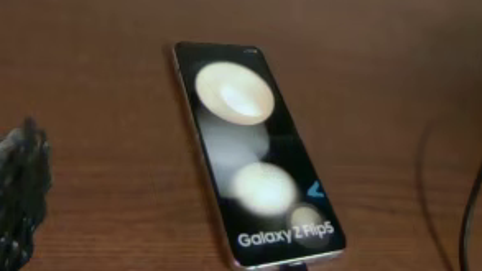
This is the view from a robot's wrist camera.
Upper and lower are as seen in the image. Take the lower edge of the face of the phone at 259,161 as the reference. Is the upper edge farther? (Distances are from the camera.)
Yes.
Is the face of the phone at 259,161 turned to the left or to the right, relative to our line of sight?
Right.
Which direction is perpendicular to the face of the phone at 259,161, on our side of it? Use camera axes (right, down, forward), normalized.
x=0.34, y=-0.62, z=-0.70
